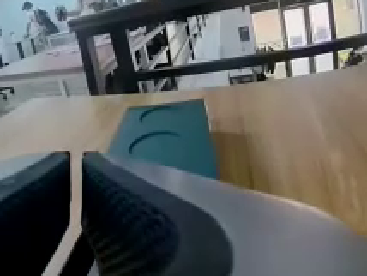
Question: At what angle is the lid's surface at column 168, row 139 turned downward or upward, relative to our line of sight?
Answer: upward by 59 deg

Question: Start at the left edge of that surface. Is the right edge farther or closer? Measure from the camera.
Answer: closer

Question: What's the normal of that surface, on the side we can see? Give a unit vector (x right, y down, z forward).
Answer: (-0.10, -0.85, -0.52)

